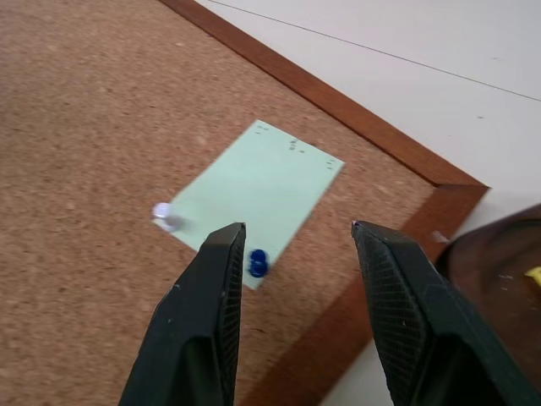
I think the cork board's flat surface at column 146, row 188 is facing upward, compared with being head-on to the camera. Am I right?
yes
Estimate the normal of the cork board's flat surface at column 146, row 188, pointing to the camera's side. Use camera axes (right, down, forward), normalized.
x=0.07, y=-0.56, z=-0.83
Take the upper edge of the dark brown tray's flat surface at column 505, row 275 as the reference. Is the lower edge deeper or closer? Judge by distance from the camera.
closer
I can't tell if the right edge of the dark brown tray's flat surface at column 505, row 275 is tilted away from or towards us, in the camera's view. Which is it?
away
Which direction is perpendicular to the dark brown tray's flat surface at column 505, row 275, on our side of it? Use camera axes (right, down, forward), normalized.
x=0.08, y=-0.56, z=-0.83
